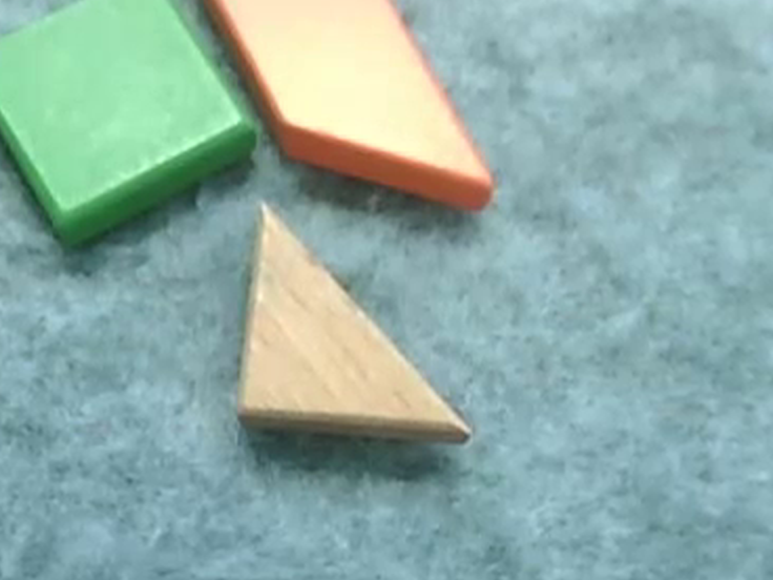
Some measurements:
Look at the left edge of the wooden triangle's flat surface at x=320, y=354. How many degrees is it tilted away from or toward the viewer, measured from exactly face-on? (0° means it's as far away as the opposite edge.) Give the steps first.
Normal (right, down, forward): [0.11, -0.42, -0.90]
Result: Toward by 3 degrees.
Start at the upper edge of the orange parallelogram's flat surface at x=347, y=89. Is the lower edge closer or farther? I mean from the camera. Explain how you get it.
Normal (right, down, forward): [0.12, -0.42, -0.90]
Result: Closer.
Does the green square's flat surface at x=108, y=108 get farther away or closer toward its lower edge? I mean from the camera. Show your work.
Normal (right, down, forward): [0.12, -0.40, -0.91]
Result: Closer.
